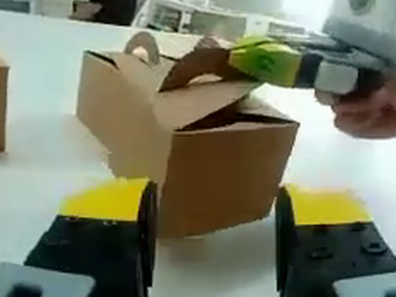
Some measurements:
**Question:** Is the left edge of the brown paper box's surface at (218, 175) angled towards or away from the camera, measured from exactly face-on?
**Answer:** towards

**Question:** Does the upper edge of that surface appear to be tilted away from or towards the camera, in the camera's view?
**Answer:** towards

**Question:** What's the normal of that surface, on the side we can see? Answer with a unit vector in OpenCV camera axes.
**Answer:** x=0.48, y=0.47, z=-0.74

